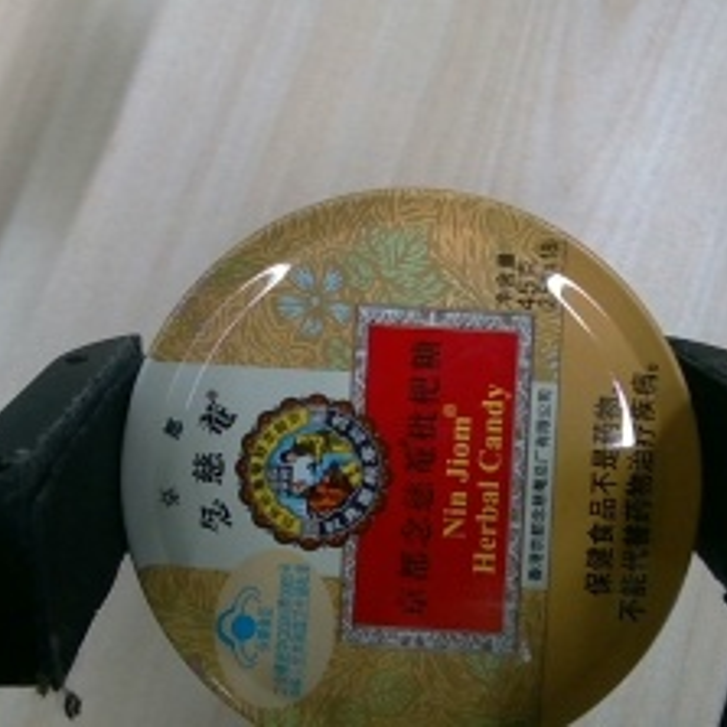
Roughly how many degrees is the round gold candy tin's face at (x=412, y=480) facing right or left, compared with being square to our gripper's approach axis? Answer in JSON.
{"direction": "left", "degrees": 2}
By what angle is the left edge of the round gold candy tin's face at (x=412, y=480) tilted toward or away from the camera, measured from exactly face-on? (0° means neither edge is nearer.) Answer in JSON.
{"direction": "toward", "degrees": 4}
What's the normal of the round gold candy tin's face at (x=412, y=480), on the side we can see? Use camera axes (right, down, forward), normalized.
(0.00, 0.02, -1.00)
